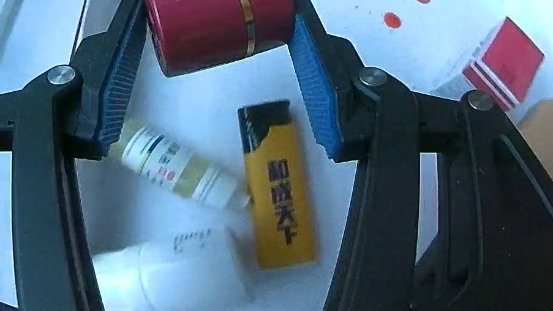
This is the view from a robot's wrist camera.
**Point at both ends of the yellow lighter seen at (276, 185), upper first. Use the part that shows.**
(266, 102) and (285, 266)

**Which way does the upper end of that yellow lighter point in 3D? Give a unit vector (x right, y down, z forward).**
x=-0.13, y=-0.99, z=0.08

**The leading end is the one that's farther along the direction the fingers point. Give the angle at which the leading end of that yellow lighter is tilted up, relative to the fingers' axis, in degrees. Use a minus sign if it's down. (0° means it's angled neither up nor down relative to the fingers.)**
33

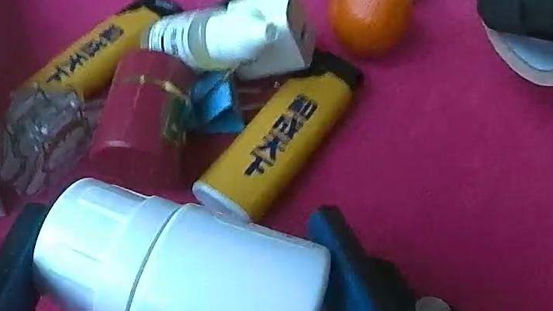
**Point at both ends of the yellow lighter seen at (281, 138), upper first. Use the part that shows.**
(345, 58) and (214, 215)

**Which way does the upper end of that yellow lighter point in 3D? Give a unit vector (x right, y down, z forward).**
x=0.55, y=-0.66, z=0.51

